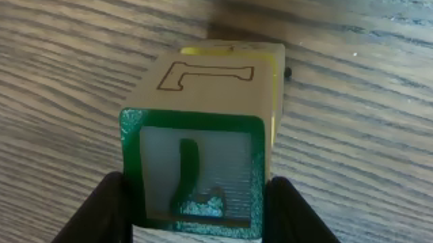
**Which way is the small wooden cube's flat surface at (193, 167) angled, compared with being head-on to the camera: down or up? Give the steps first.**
Normal (right, down, forward): x=-0.10, y=0.31, z=-0.95
Result: Down.

